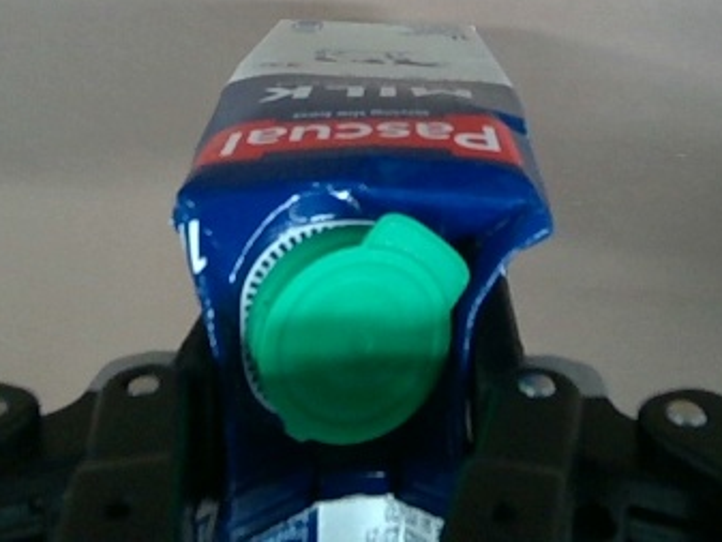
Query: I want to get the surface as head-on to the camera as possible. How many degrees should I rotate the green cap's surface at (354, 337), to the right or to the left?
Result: Turn it 4° left
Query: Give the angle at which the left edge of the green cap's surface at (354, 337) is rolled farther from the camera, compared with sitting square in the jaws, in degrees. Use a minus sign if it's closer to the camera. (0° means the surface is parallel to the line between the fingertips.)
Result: -8
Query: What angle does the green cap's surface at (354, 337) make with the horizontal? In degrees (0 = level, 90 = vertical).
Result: 8°
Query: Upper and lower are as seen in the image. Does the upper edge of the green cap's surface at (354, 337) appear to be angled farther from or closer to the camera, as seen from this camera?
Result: Closer
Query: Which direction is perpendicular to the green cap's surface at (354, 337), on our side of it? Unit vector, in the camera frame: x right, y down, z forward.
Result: [0.07, 0.31, -0.95]
